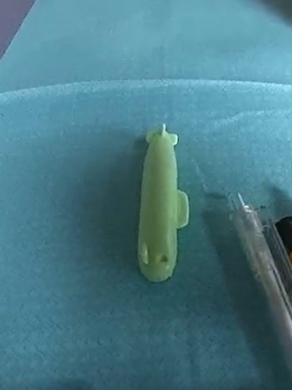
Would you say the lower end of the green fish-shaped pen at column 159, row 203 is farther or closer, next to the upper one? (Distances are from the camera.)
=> closer
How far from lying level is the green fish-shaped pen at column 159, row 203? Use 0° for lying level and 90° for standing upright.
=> 1°
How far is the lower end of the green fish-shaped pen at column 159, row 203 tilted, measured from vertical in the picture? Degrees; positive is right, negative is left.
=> -1
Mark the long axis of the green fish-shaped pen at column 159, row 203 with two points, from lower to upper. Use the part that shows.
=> column 159, row 281 and column 162, row 125
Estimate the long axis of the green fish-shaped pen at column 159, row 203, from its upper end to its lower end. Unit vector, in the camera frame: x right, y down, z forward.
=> (-0.03, 0.77, -0.63)
